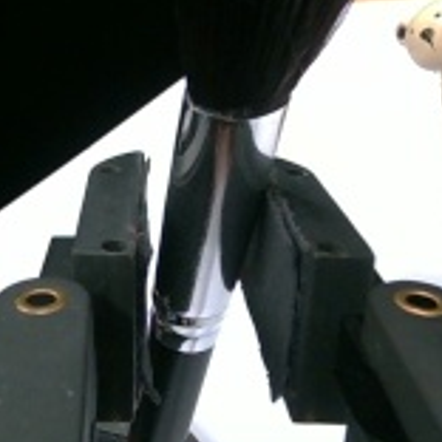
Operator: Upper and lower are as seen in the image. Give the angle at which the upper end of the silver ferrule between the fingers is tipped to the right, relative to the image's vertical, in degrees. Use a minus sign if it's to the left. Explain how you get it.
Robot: Ends: upper x=234, y=99; lower x=181, y=351
Result: 12
